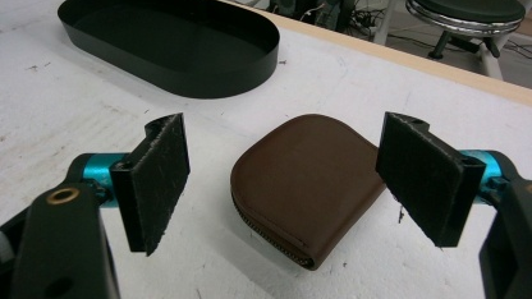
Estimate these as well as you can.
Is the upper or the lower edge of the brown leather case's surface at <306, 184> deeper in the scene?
the upper edge
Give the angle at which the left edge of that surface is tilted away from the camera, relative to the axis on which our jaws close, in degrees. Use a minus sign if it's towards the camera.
-1
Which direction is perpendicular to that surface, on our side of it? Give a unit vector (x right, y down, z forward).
[0.04, -0.67, -0.74]
